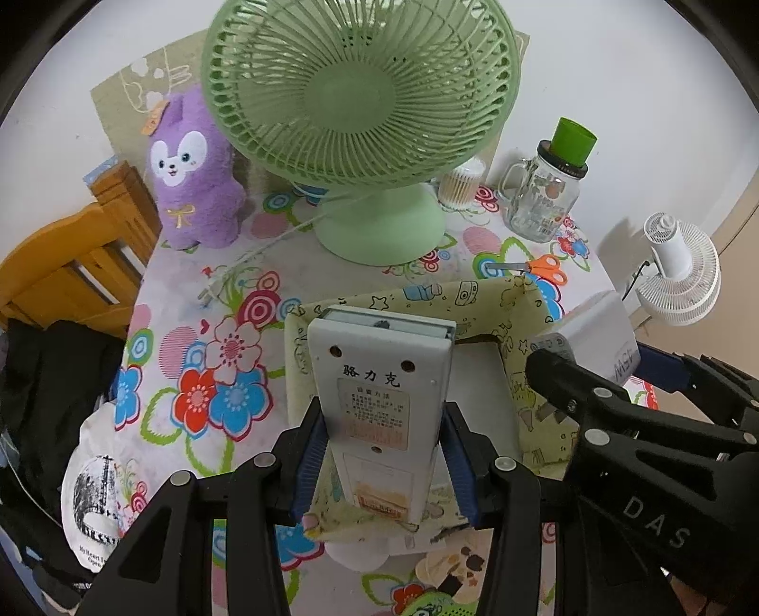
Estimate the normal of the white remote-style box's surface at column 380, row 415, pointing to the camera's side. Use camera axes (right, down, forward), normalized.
x=-0.32, y=0.40, z=-0.86
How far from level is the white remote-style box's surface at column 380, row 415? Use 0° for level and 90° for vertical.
59°
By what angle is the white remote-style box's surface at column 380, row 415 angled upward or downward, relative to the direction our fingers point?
14° down
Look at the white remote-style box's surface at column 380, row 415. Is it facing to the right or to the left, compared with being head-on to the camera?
left
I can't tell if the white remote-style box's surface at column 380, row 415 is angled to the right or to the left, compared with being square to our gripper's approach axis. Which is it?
left
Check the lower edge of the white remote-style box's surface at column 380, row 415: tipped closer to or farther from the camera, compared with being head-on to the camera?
farther
